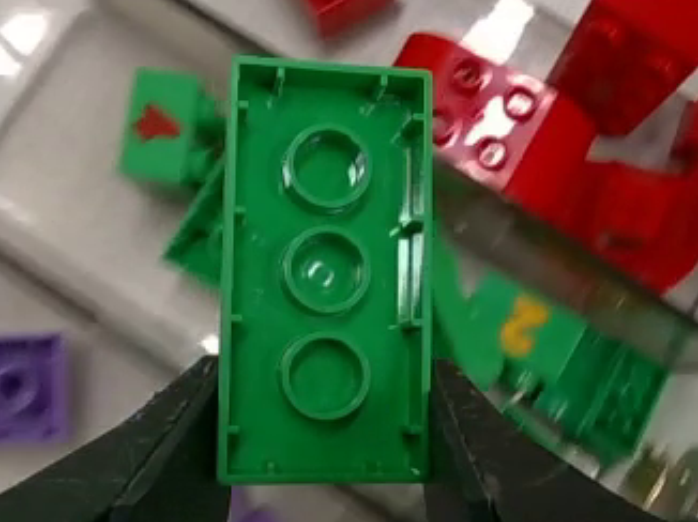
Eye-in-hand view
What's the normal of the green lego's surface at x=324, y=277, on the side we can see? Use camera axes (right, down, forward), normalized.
x=0.20, y=-0.19, z=-0.96
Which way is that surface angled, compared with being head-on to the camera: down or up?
up
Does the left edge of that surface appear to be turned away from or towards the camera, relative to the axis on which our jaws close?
towards
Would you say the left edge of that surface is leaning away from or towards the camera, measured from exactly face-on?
towards
